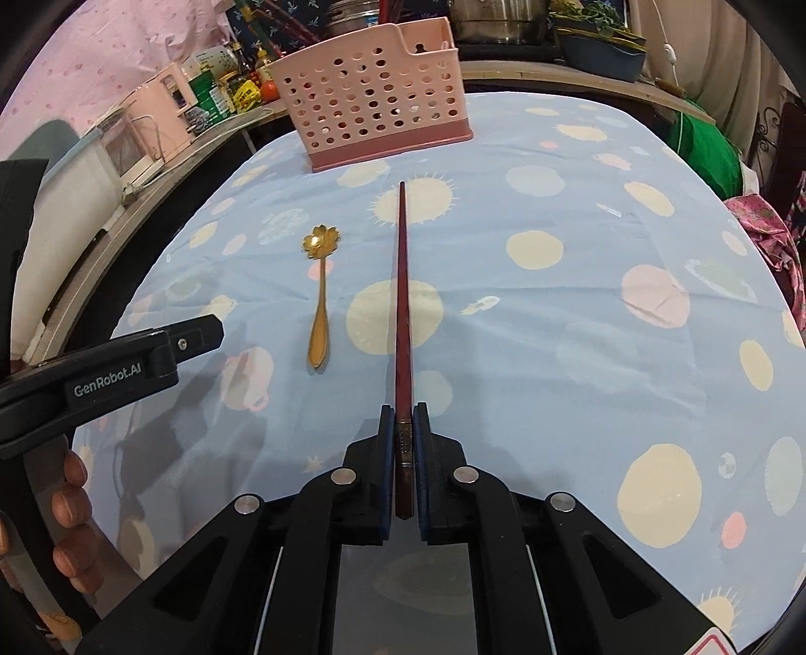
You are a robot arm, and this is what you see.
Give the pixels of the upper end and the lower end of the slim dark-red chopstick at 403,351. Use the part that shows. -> 401,181 and 405,520
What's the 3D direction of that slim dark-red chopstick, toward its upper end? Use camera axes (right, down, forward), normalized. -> (-0.01, -0.77, 0.63)
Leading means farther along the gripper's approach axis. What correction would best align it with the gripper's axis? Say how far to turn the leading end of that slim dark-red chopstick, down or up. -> turn it down by 38°
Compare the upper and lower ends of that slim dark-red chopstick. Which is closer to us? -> the lower end
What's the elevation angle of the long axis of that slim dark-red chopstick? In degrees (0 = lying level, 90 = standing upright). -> 4°
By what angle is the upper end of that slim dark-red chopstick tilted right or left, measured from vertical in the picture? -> left by 1°
